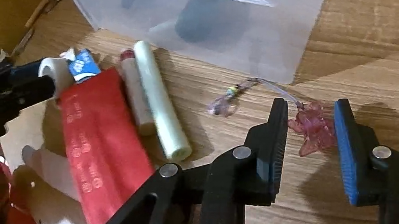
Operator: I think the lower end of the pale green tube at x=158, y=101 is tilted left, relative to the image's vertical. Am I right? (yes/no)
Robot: no
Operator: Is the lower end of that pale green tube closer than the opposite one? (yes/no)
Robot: yes
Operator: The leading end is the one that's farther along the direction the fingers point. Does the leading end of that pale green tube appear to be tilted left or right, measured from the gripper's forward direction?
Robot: left
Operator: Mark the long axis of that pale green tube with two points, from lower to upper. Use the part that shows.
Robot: x=183, y=159 and x=140, y=40
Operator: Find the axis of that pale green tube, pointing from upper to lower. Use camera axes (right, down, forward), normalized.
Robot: x=0.39, y=0.74, z=-0.56
